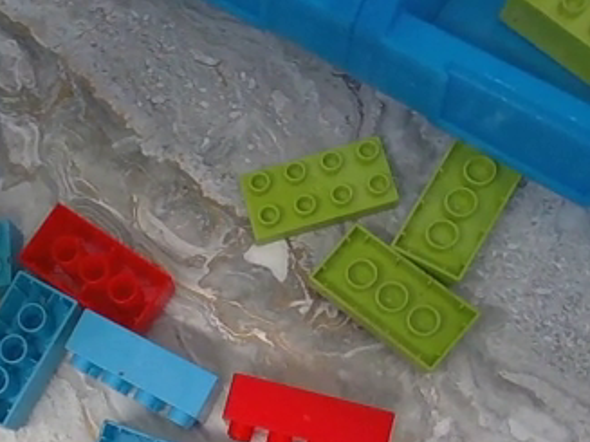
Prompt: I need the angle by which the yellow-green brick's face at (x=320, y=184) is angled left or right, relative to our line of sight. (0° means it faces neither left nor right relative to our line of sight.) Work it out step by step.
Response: Normal (right, down, forward): [0.04, -0.35, -0.94]
Result: Right by 4°

